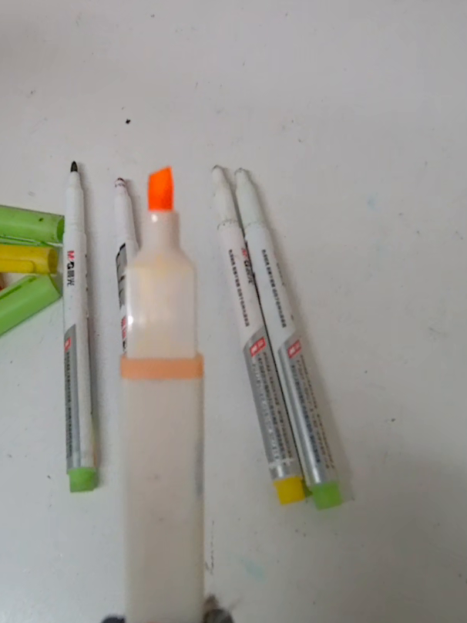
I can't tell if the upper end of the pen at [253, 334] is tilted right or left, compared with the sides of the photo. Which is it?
left
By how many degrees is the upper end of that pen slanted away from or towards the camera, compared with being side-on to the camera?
23 degrees away
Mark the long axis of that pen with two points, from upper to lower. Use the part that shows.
[216, 167] and [291, 503]
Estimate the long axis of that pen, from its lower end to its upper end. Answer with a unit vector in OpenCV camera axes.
x=-0.21, y=-0.89, z=0.40
